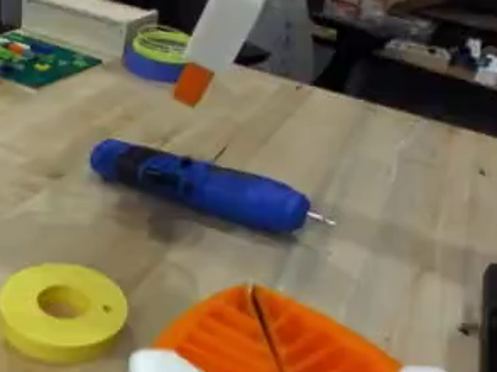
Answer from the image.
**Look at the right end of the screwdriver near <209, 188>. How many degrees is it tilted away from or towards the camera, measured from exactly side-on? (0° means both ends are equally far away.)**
towards the camera by 11°

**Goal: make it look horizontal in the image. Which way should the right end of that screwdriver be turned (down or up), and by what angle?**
turn it up by 17°

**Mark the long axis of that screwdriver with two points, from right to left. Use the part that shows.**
<333, 225> and <92, 152>

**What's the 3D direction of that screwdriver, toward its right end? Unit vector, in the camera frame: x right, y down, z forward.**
(0.95, 0.30, -0.12)

